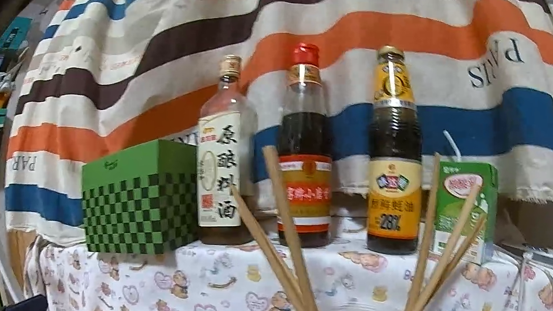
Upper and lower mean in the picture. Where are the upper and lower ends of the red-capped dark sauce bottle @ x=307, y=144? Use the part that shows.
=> x=302, y=43 and x=311, y=247
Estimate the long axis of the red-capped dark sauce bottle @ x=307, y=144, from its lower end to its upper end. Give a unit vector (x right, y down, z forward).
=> x=-0.04, y=-0.97, z=0.24
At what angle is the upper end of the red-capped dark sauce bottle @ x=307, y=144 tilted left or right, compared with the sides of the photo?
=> Left by 3 deg.
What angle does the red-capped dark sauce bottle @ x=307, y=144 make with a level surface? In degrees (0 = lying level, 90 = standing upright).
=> 85 deg.
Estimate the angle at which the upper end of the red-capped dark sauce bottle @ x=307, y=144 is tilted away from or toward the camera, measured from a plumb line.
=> Away from the camera by 3 deg.
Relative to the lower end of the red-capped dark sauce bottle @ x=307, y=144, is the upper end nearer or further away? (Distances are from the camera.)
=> Further away.
